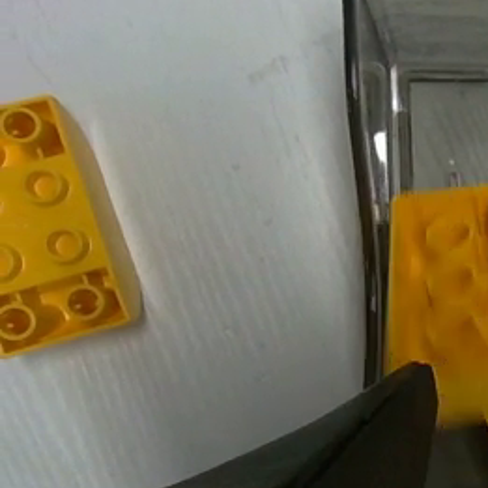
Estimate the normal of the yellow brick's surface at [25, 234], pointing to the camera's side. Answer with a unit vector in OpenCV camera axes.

[-0.16, -0.06, -0.98]

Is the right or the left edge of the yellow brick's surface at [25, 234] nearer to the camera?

right

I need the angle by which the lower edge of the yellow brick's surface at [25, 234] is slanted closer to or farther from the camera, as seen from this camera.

4° closer

